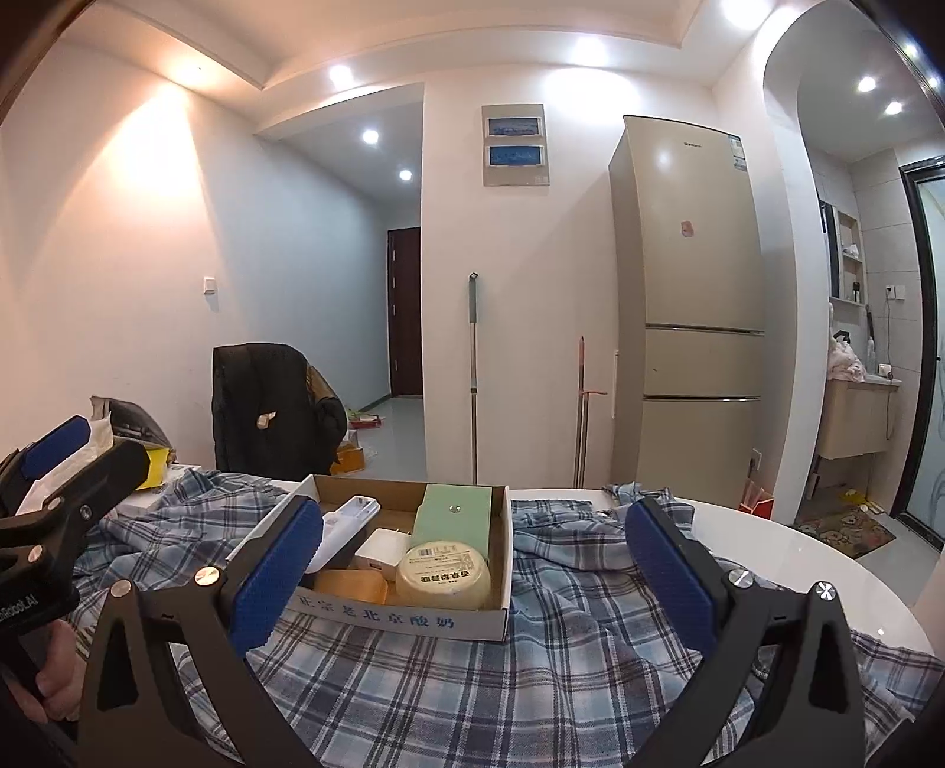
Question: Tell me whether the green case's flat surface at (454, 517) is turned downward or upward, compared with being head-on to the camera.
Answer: Upward

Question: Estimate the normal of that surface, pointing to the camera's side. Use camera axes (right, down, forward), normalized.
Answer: x=0.01, y=-0.92, z=-0.39

